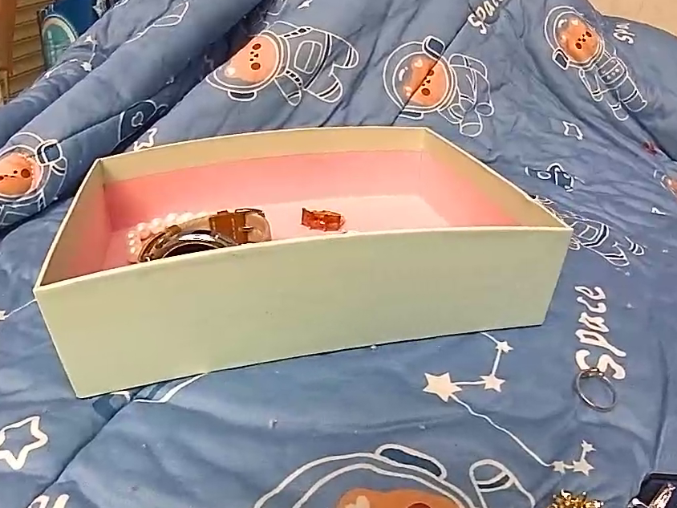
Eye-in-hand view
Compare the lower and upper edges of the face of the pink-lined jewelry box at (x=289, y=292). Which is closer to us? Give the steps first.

Normal (right, down, forward): (0.27, 0.45, -0.85)
Result: the upper edge

